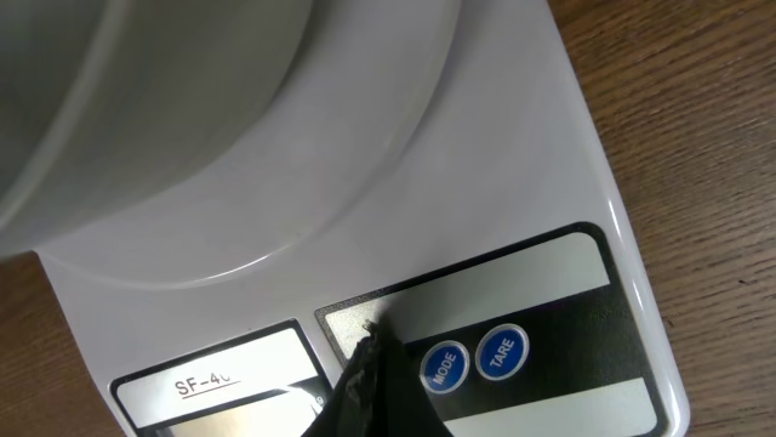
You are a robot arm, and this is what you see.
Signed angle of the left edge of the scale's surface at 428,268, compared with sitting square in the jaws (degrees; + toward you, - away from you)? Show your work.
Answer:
Normal (right, down, forward): x=-0.19, y=0.19, z=-0.96
Line between the fingertips: x=1.00, y=0.01, z=0.00
Result: -11
